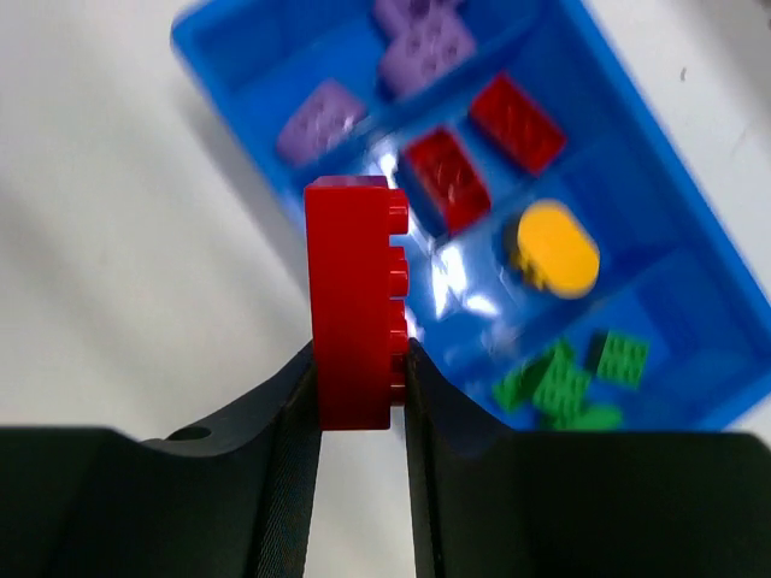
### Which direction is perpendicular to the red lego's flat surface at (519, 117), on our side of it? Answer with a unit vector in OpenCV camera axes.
(0.03, 0.05, -1.00)

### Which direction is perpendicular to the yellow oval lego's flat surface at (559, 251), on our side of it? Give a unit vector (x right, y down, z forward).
(0.05, 0.00, -1.00)

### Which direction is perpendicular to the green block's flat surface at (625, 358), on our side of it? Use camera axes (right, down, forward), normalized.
(0.05, 0.06, -1.00)

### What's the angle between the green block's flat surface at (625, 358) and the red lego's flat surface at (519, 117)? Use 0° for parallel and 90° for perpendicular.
1 degree

